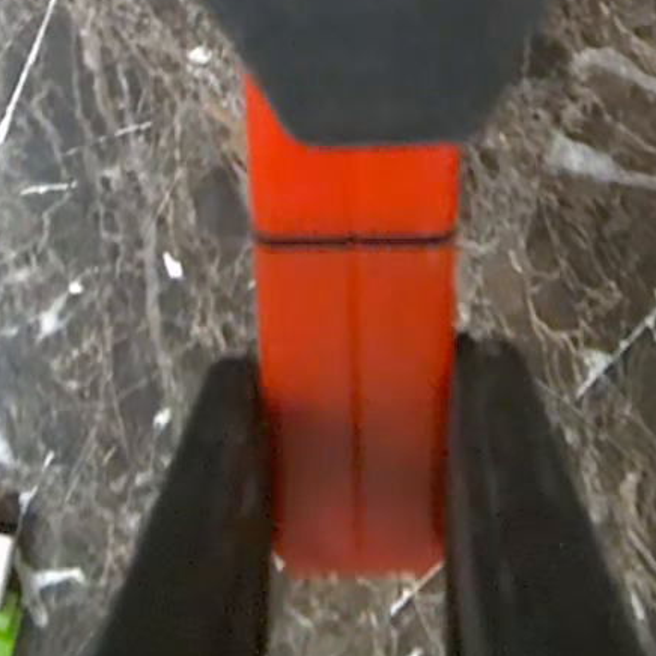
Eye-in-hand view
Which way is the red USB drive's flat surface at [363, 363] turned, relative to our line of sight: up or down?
down
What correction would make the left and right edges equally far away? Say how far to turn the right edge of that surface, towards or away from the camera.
0°
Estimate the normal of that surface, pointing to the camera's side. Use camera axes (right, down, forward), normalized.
(-0.03, 0.70, -0.71)
